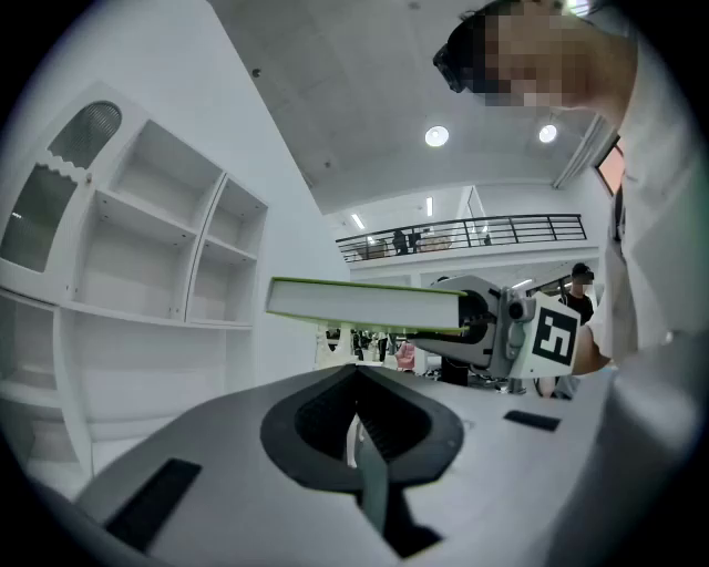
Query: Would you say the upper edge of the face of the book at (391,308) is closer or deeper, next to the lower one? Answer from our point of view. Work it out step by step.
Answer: Normal (right, down, forward): x=-0.01, y=-0.28, z=-0.96
Result: Deeper.
